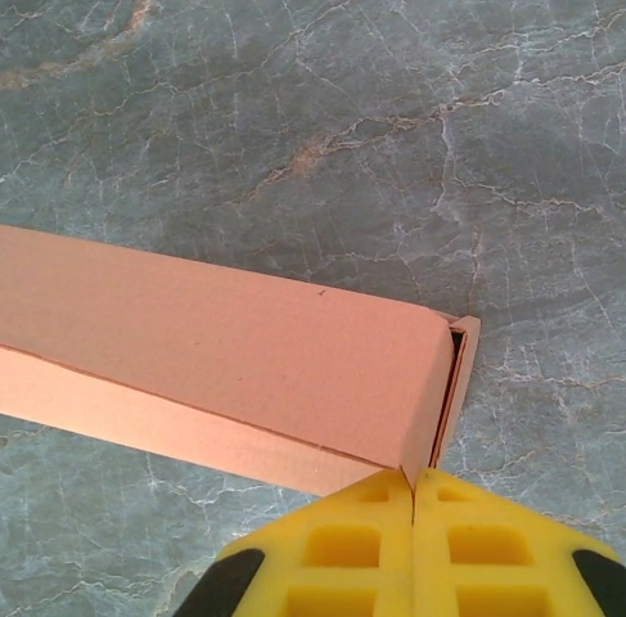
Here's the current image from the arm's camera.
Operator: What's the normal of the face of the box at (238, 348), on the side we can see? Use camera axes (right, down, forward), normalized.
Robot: x=-0.15, y=-0.70, z=-0.70
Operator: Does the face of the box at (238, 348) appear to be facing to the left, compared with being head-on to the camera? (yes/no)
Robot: Yes
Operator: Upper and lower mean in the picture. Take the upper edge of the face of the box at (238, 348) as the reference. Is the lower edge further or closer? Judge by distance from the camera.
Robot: Closer
